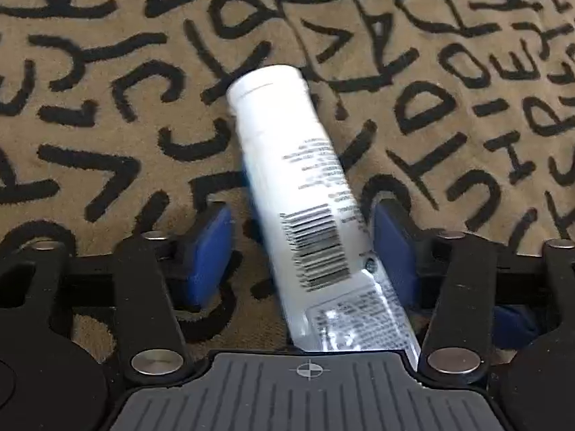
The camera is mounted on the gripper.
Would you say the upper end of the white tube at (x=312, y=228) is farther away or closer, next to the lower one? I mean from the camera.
farther away
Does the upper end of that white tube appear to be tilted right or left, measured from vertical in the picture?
left
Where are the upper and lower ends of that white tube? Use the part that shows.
(x=253, y=71) and (x=374, y=383)
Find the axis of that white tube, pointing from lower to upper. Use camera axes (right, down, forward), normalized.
(-0.33, -0.90, 0.28)
